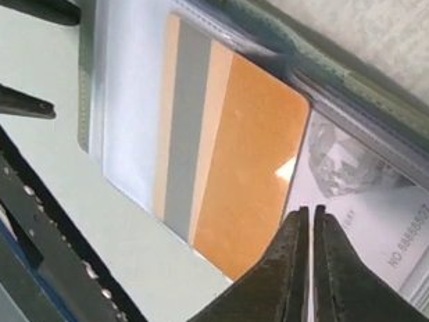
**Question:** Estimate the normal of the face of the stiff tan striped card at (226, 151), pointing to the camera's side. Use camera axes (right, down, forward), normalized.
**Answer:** x=-0.67, y=0.41, z=-0.62

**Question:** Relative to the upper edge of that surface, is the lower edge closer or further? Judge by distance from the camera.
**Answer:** further

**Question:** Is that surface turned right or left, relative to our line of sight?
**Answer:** left

